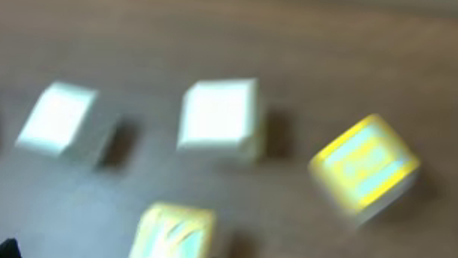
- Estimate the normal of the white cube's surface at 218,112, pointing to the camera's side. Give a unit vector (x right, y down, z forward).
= x=-0.26, y=-0.30, z=-0.92
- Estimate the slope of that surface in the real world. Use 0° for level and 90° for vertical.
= 5°
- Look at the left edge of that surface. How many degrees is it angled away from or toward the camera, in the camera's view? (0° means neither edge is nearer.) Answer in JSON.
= {"direction": "away", "degrees": 17}
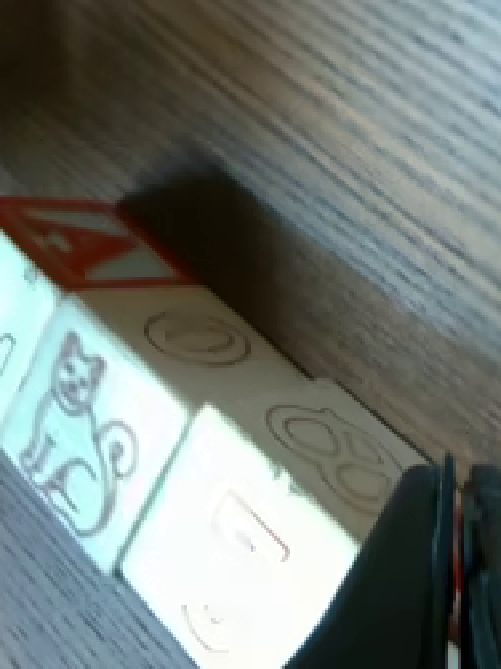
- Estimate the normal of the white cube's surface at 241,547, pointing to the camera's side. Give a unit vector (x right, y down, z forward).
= x=-0.65, y=0.07, z=-0.76
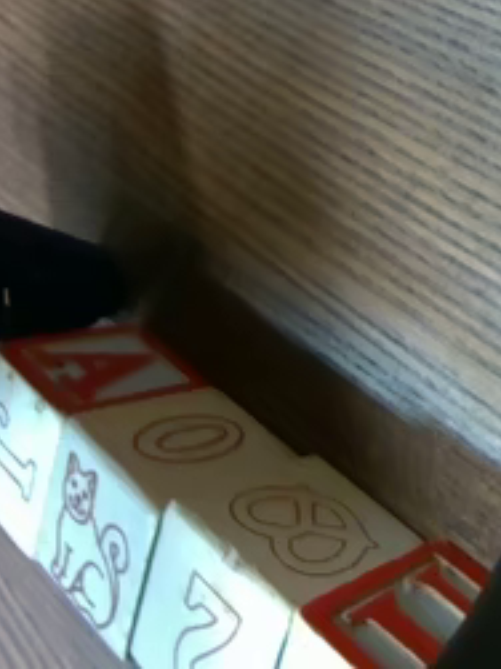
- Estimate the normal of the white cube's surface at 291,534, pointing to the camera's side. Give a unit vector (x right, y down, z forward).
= x=0.16, y=-0.91, z=-0.38
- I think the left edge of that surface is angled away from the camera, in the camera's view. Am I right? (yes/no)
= no
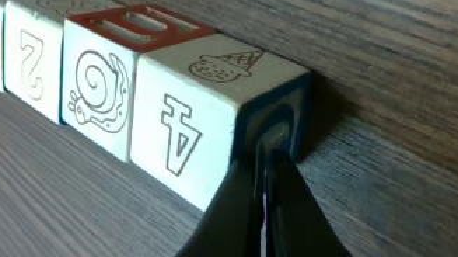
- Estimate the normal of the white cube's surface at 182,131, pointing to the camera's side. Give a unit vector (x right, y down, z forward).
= x=-0.60, y=0.31, z=-0.73
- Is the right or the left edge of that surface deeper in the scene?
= left
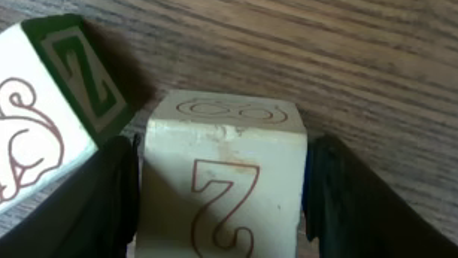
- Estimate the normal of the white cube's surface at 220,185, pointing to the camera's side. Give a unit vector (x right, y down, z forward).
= x=-0.01, y=0.32, z=-0.95
